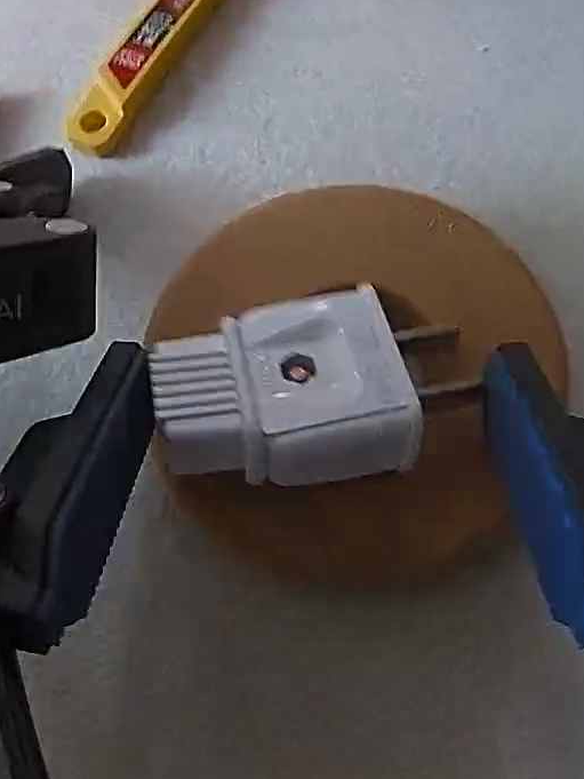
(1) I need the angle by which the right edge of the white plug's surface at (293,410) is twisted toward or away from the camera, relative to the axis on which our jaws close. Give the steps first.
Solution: Normal (right, down, forward): [-0.15, -0.34, -0.93]
Line between the fingertips: [1.00, 0.01, -0.03]
Result: 7 degrees toward the camera
